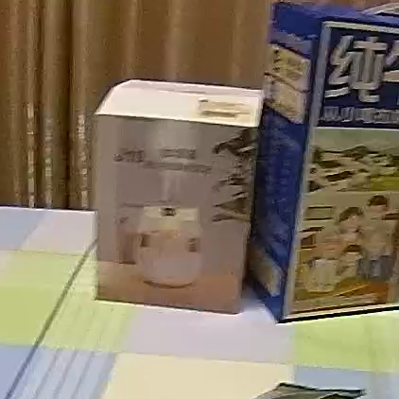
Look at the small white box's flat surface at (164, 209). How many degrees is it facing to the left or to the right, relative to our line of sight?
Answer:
to the left by 10 degrees
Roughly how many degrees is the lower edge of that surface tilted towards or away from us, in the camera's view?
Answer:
away from us by 22 degrees
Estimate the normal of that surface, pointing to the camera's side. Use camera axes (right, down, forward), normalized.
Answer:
[-0.11, 0.36, -0.93]
